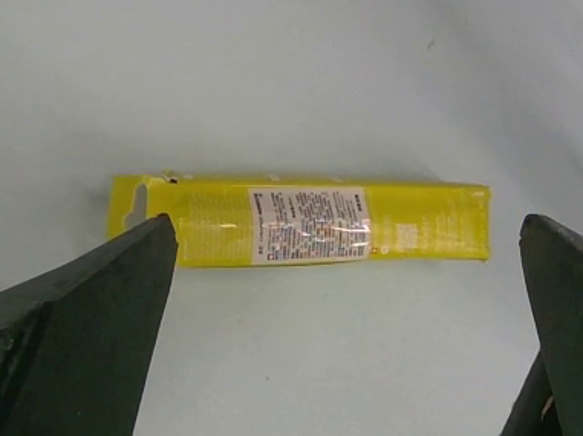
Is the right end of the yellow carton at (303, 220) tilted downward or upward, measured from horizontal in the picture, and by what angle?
Down by 2°
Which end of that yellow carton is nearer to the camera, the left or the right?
Left
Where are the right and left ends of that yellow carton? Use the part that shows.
(489, 227) and (109, 212)
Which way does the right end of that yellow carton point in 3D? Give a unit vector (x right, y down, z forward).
(0.93, 0.04, 0.36)
